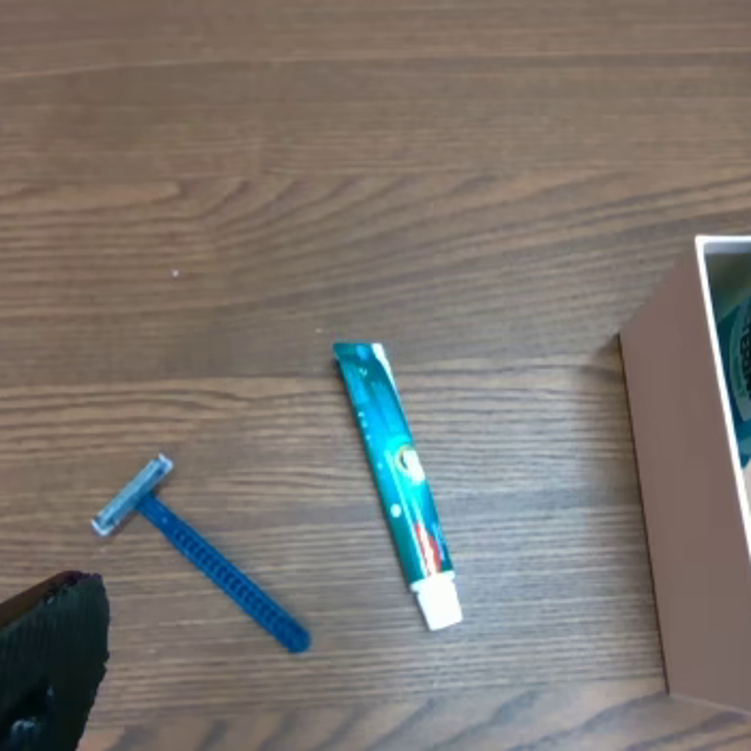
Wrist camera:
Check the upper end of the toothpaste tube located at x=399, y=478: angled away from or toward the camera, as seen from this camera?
away from the camera

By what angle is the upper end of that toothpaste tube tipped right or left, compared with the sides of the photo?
17° left

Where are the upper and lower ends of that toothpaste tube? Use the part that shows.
x=355, y=337 and x=446, y=627

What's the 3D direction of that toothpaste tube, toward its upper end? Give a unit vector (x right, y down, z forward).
(-0.28, -0.90, 0.34)

